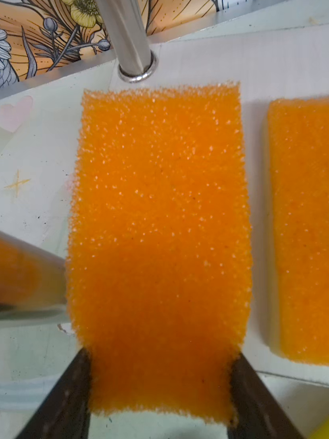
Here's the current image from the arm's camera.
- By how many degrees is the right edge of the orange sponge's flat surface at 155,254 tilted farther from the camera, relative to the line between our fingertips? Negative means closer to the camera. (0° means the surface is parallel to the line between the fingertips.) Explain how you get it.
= Normal (right, down, forward): x=-0.03, y=-0.24, z=-0.97
Line between the fingertips: x=1.00, y=0.00, z=0.03
Result: -3
